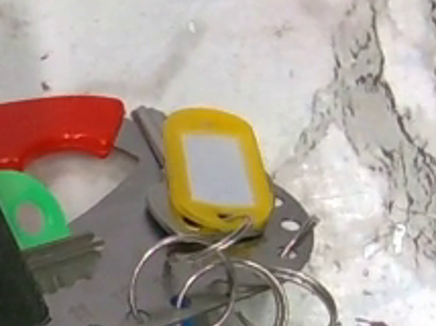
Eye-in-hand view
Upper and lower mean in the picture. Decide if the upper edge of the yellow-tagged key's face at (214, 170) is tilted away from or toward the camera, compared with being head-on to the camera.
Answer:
Away
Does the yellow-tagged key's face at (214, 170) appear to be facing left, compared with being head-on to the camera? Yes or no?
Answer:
No
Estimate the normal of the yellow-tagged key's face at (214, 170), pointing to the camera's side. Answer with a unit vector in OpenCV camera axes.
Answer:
[0.24, -0.71, -0.67]
